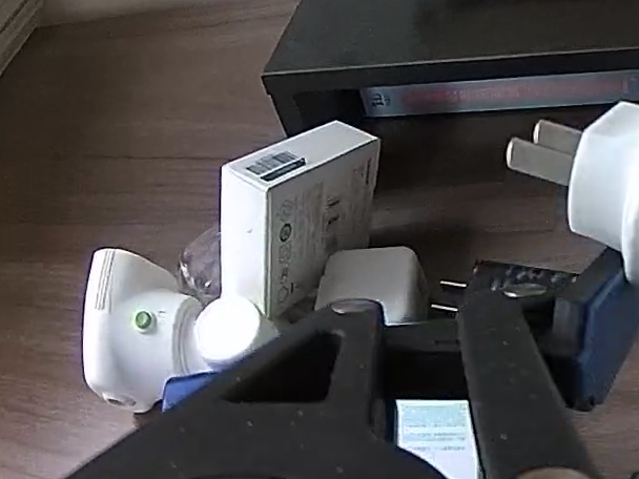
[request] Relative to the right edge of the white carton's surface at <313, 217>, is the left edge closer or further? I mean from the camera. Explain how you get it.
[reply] Normal (right, down, forward): [0.78, 0.33, -0.53]
Result: closer
